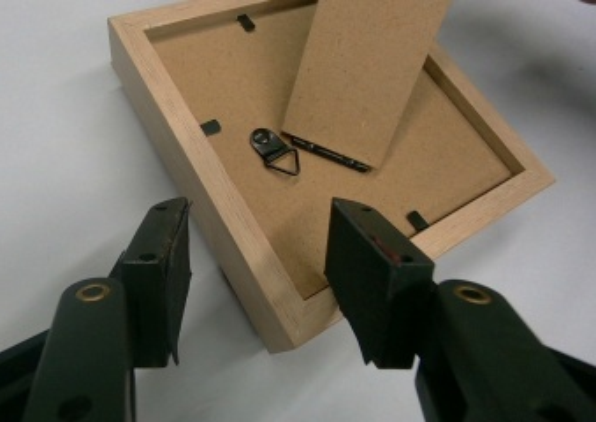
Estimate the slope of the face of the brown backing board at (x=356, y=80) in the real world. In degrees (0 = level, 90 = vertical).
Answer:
40°
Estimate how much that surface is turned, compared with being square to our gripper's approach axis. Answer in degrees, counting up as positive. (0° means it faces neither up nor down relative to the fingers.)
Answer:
6
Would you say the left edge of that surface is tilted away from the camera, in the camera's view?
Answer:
nope
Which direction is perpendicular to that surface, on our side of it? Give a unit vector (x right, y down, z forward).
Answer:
x=0.08, y=0.19, z=-0.98
